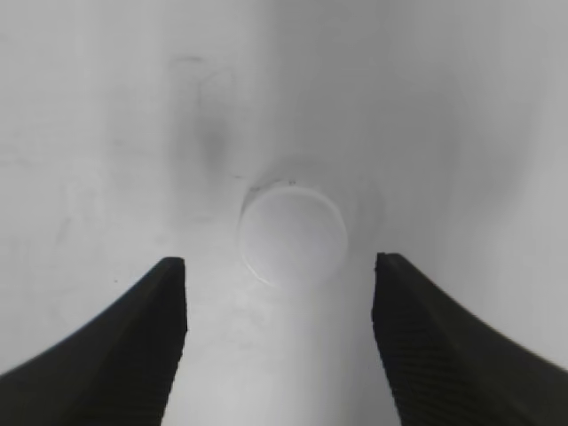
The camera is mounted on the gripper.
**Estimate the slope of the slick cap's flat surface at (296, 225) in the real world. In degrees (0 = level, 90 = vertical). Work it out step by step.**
Normal (right, down, forward): [-0.04, 0.31, -0.95]
Up: [-0.03, 0.32, -0.95]
Result: 1°.

